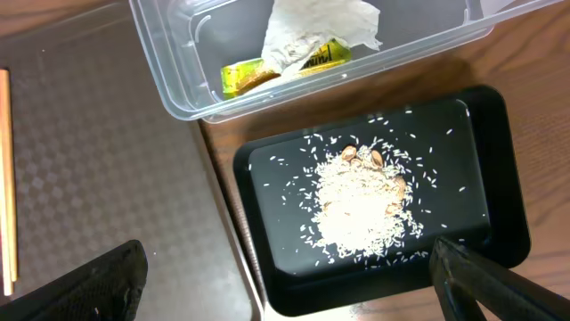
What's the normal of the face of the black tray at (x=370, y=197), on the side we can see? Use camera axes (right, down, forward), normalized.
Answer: (-0.01, 0.10, -1.00)
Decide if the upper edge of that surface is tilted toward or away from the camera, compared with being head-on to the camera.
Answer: toward the camera
